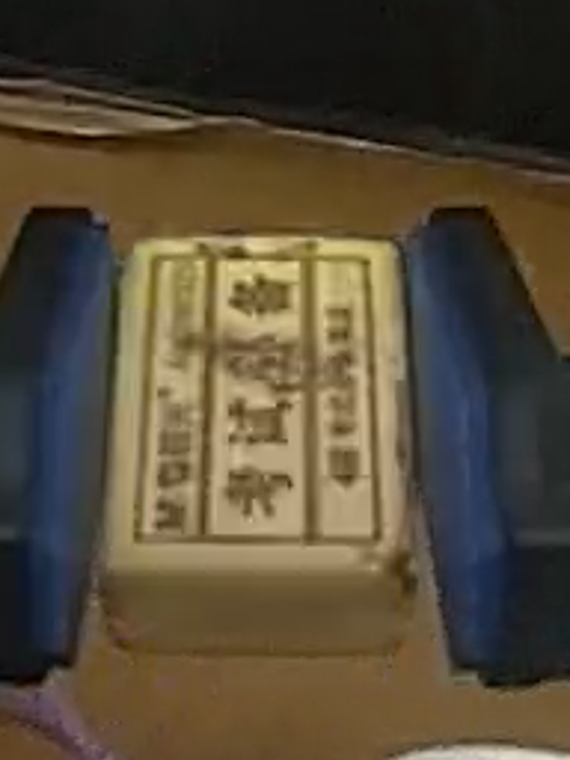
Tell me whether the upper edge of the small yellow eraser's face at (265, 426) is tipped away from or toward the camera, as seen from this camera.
Away from the camera.
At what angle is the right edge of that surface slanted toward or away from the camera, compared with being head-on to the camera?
Away from the camera by 4°.
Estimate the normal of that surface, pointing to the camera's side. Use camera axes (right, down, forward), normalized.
x=0.07, y=-0.40, z=-0.91
